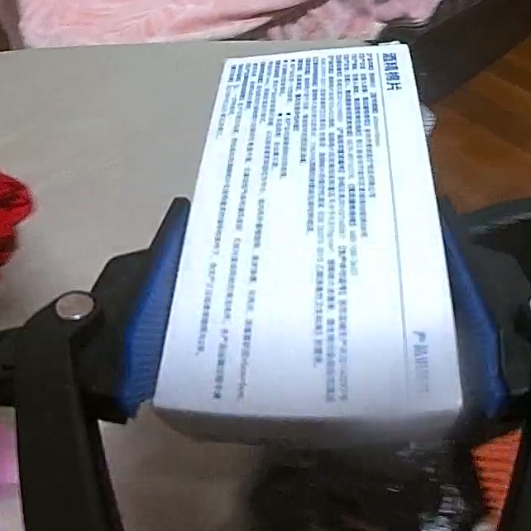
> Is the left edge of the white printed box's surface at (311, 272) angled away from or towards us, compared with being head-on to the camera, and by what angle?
away from us by 5°
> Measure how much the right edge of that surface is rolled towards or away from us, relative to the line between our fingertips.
towards us by 5°
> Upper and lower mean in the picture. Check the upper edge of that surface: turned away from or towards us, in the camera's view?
away from us
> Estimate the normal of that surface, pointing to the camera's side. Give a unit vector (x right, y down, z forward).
[-0.14, -0.54, -0.83]
